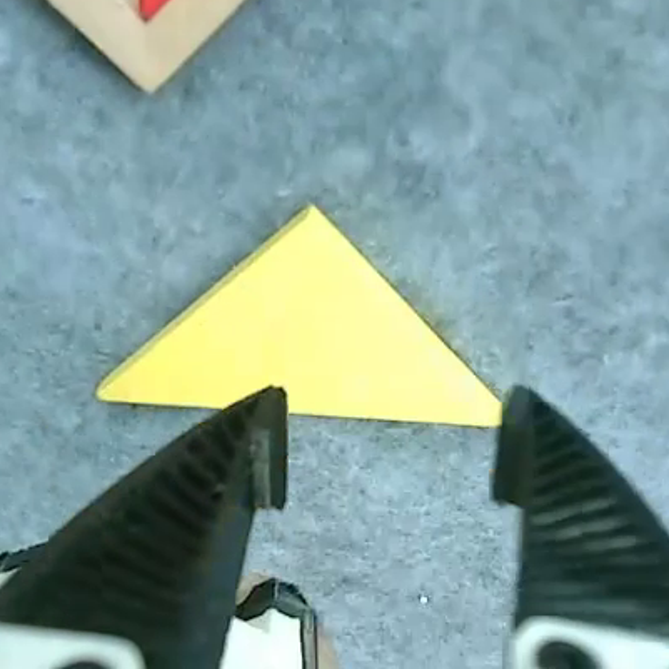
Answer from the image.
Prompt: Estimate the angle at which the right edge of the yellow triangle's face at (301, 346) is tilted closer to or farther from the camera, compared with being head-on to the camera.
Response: Closer by 4 deg

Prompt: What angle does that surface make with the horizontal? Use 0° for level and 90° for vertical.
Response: 1 deg

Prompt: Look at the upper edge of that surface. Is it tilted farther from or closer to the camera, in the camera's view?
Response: Closer

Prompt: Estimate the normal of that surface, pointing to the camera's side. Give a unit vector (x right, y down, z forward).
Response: (-0.02, 0.49, -0.87)

